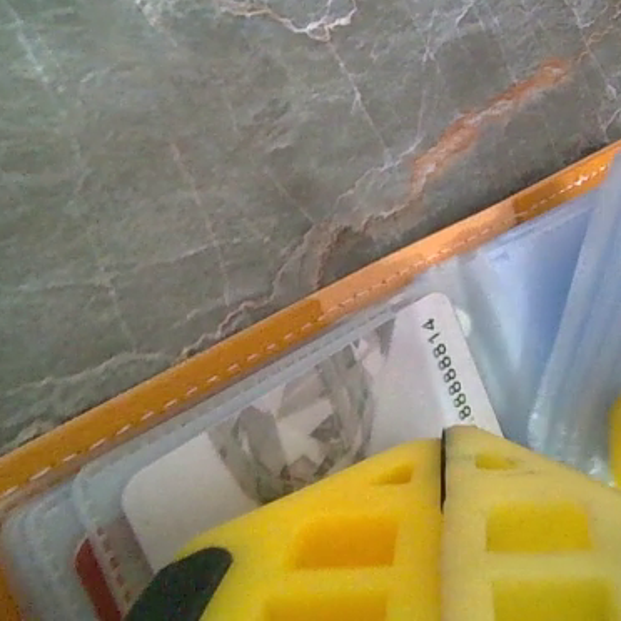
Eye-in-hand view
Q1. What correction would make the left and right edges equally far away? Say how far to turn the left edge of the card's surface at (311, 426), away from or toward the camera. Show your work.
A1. Normal (right, down, forward): (0.39, -0.02, -0.92)
Result: turn it away from the camera by 24 deg

